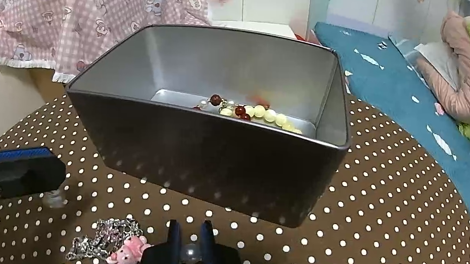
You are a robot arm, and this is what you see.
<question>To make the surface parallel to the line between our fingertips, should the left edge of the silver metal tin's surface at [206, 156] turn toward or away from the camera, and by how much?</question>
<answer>turn it 24° toward the camera</answer>
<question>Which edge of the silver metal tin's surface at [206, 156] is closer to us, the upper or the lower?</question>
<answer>upper</answer>
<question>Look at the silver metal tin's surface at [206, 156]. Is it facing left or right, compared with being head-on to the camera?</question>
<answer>left</answer>
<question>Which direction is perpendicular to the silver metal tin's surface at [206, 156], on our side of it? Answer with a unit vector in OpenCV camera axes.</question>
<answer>x=-0.29, y=0.66, z=-0.69</answer>
